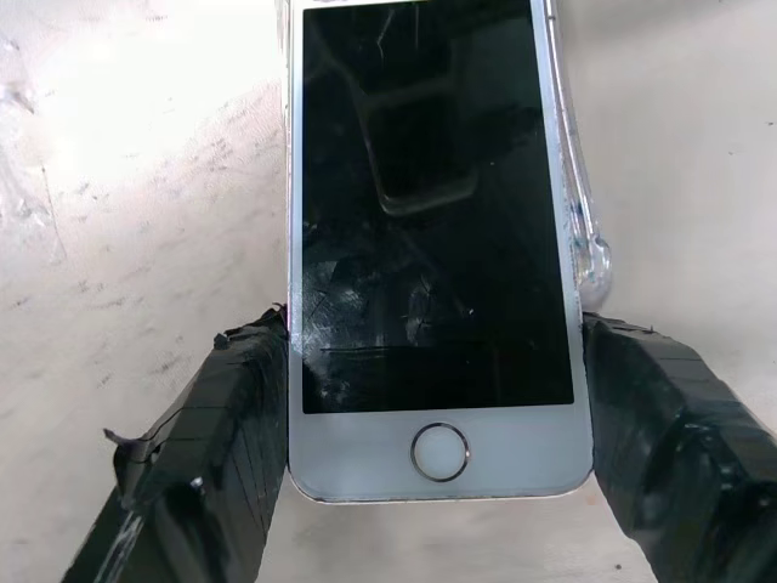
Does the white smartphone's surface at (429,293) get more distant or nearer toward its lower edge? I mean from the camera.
Nearer.
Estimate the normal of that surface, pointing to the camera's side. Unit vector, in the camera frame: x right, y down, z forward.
(-0.06, -0.17, -0.98)
